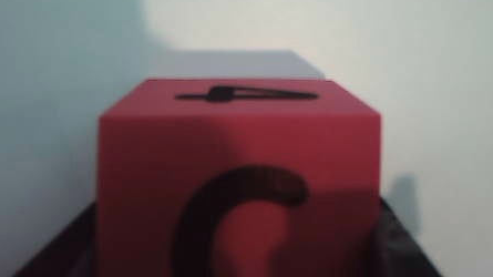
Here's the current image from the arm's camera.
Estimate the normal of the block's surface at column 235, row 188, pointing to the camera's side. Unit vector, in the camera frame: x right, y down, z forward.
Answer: [0.05, 0.19, -0.98]
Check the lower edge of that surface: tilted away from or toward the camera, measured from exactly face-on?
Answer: away
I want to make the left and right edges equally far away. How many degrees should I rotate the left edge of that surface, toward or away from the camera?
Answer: turn it 2 degrees away from the camera
